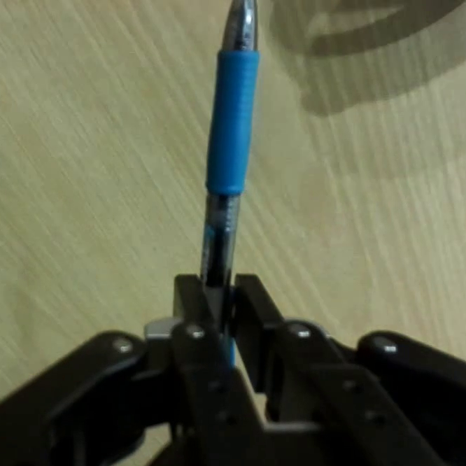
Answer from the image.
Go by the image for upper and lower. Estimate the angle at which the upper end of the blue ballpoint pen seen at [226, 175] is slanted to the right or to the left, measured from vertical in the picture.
Right by 6°.

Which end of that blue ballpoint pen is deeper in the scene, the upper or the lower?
Lower.

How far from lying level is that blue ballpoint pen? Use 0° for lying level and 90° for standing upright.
15°.

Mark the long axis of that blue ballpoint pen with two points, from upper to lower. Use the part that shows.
[245, 0] and [209, 331]

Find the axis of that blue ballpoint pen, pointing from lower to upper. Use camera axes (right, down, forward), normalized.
x=0.10, y=-0.96, z=-0.28

